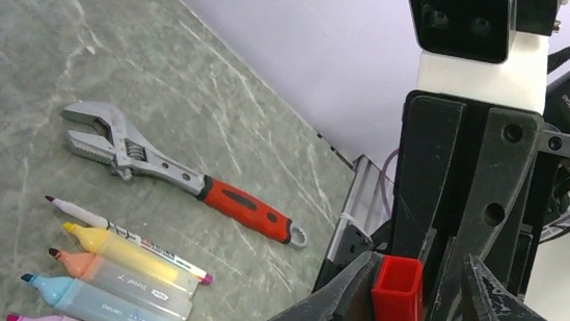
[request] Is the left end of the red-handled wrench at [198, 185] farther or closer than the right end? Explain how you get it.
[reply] Ends: left [59, 115]; right [308, 241]
Axis, right to left (right, down, forward): x=-0.77, y=-0.50, z=-0.38
Result: closer
